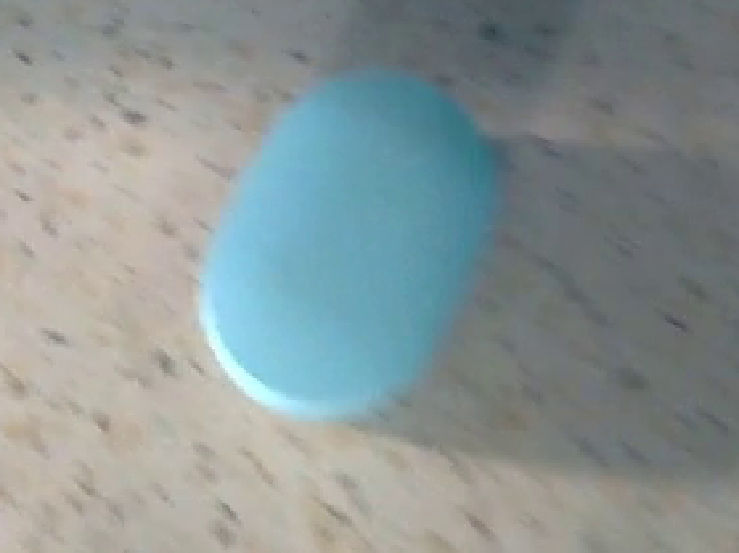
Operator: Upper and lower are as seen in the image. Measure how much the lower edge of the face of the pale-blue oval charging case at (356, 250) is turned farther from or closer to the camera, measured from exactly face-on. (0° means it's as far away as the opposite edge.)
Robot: 18° closer
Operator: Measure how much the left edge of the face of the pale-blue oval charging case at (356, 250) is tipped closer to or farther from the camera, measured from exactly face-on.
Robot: 5° closer
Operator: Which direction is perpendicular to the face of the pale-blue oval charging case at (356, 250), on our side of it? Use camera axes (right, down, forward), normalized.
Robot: [0.10, -0.28, -0.95]
